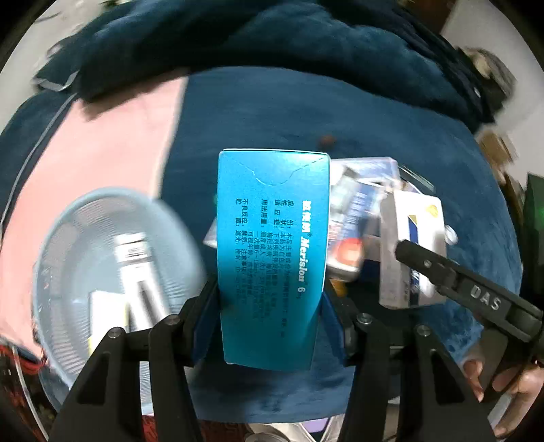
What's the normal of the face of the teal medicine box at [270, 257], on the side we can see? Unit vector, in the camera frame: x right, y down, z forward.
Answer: x=-0.10, y=0.05, z=-0.99
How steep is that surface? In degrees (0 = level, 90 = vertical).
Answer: 28 deg
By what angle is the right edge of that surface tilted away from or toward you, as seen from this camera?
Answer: 6 deg toward
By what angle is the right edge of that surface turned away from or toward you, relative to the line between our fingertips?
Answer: 6 deg toward
